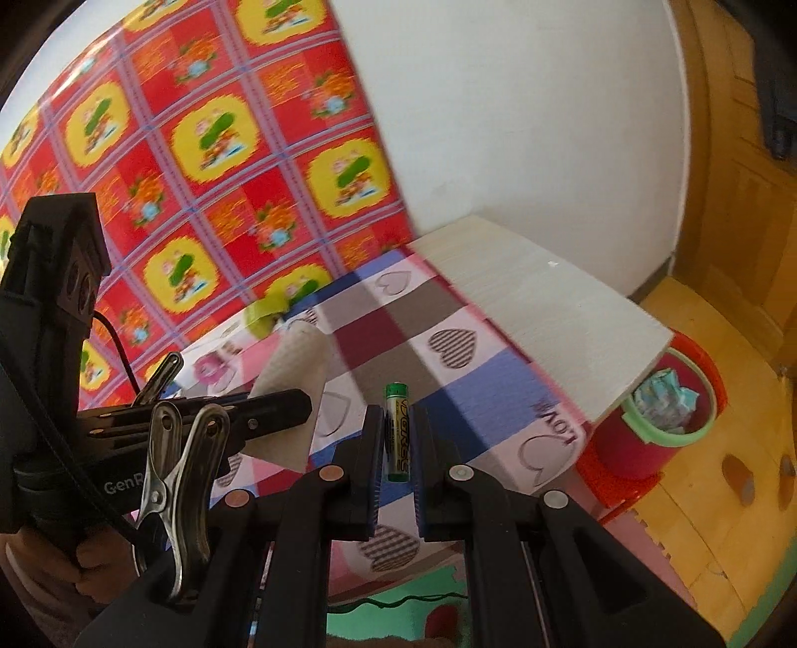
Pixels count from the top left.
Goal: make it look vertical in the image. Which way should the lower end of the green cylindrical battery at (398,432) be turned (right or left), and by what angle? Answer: Turn it 1 degree left.
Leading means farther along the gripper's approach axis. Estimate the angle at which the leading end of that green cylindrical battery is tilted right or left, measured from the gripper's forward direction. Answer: 1 degree left.
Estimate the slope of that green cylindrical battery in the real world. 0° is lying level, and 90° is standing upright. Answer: 6 degrees.
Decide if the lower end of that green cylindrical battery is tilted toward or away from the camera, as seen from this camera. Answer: Toward the camera.
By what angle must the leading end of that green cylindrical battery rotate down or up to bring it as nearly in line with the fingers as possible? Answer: Turn it 36 degrees down.
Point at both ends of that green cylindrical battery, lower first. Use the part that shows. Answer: (398,482) and (397,382)
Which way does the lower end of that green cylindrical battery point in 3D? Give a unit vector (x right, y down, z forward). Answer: (0.01, 0.76, -0.65)
